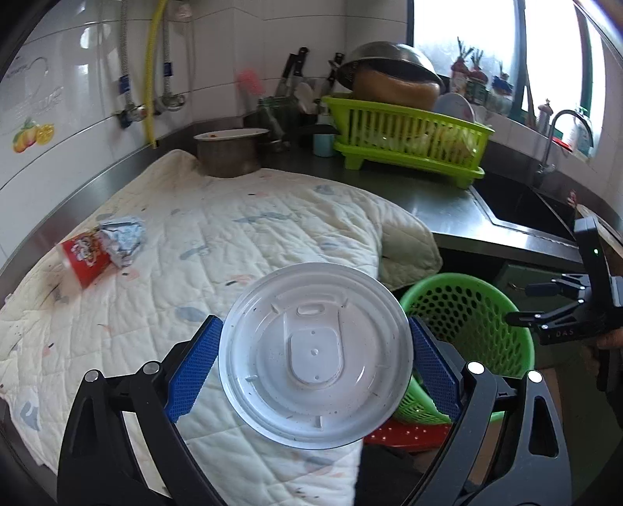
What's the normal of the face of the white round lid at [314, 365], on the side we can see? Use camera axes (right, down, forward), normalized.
(-0.07, -0.49, -0.87)
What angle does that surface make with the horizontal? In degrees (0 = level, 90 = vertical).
20°
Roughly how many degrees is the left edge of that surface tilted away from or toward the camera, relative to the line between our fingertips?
away from the camera by 4°
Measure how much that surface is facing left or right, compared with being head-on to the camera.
left by 3°
